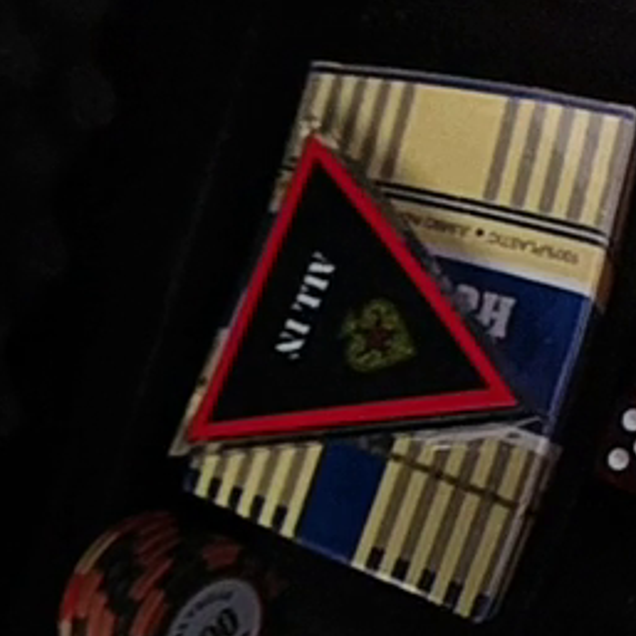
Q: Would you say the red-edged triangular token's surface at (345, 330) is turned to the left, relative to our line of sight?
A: Yes.
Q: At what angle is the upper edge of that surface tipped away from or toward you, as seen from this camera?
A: 13 deg away from me.
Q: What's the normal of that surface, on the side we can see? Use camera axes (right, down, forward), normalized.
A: [-0.43, -0.22, -0.88]
